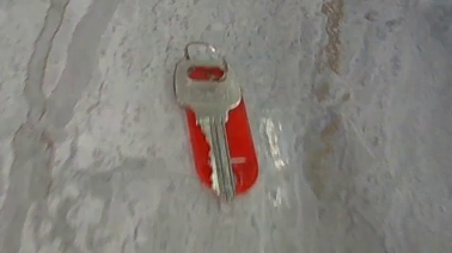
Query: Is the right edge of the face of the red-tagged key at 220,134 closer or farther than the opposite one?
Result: farther
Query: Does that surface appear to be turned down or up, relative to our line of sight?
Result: up
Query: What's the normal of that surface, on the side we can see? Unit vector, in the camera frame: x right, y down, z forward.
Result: x=0.37, y=-0.34, z=-0.87
